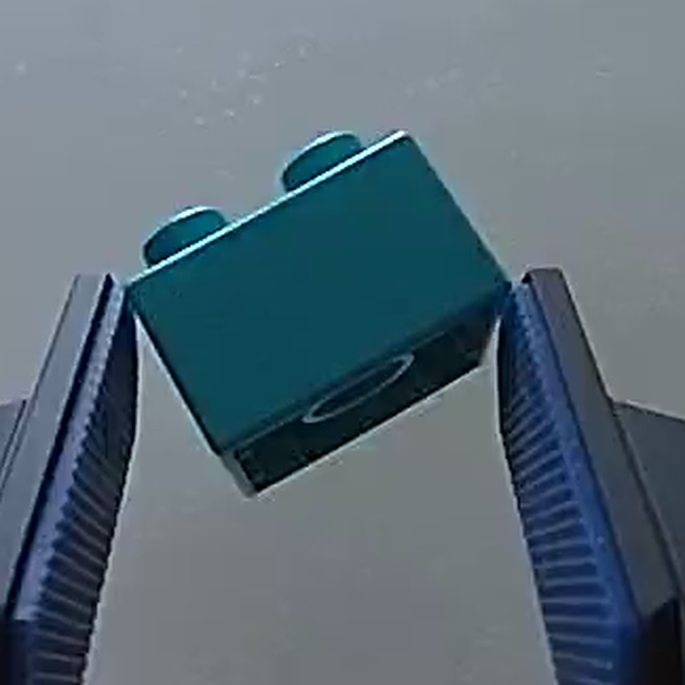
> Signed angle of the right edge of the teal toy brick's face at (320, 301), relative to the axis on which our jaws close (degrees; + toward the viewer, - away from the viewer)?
0
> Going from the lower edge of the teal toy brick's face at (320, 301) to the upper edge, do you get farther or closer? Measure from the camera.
Farther.
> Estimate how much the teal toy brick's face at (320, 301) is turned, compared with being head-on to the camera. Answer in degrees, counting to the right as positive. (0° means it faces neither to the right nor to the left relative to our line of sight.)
1
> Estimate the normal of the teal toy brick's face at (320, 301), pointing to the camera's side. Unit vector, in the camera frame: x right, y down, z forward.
(0.03, -0.21, -0.98)
